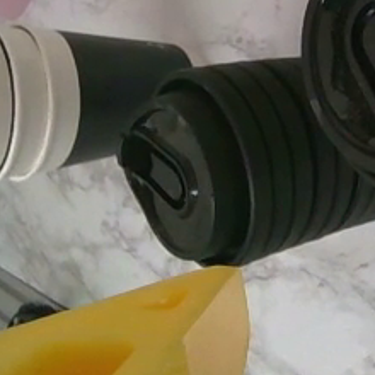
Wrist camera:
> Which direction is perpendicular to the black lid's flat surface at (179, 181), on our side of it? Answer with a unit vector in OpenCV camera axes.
(-0.84, 0.27, -0.46)
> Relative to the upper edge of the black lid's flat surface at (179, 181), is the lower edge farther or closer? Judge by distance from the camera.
Farther.
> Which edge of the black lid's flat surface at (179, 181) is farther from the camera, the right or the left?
The left edge.
